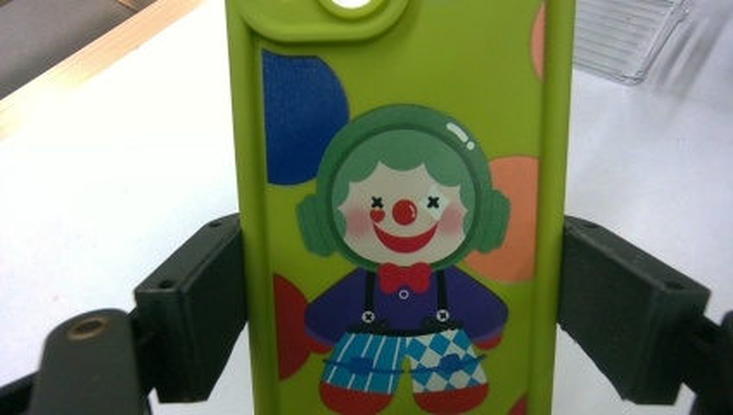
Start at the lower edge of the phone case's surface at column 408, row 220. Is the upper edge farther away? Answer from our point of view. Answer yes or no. no
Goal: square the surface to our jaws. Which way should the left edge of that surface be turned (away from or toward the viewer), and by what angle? turn it toward the viewer by 1°
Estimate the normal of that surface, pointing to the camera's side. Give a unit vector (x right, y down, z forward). [-0.02, 0.18, -0.98]
